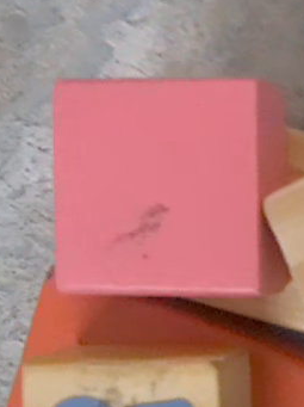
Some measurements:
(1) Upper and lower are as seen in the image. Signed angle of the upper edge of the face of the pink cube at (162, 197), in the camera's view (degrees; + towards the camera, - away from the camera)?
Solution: -2
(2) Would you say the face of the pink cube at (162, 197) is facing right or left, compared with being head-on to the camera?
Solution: left
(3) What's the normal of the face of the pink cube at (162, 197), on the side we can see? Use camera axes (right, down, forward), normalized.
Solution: (-0.43, -0.03, -0.90)
